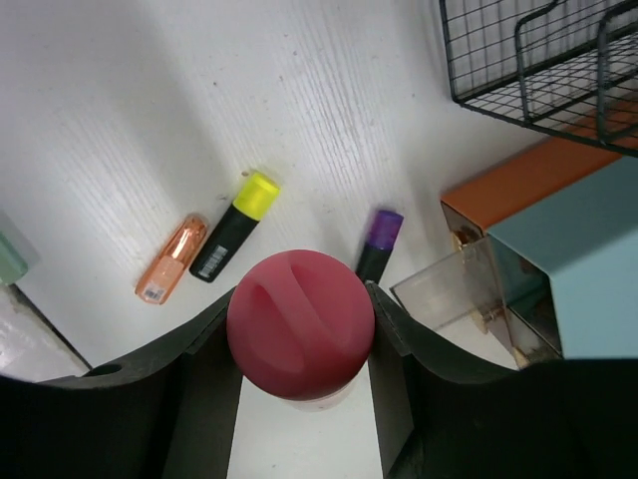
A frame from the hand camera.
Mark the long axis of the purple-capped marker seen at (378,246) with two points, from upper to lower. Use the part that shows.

(391,211) and (365,281)

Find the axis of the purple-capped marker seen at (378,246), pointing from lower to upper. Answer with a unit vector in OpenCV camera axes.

(0.28, -0.88, -0.38)

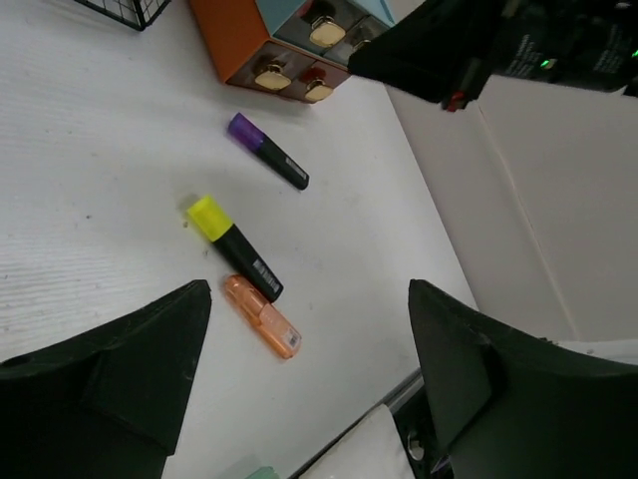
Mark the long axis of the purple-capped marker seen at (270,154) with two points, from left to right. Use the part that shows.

(231,120) and (308,185)

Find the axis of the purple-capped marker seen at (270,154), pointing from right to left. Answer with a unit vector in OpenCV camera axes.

(-0.67, -0.50, -0.55)

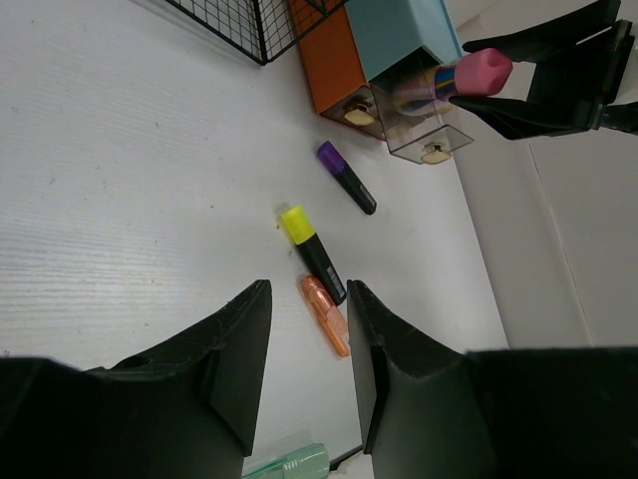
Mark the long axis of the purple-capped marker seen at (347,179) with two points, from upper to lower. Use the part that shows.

(321,145) and (374,212)

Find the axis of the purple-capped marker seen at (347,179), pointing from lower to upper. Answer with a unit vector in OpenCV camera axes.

(-0.61, -0.66, -0.43)

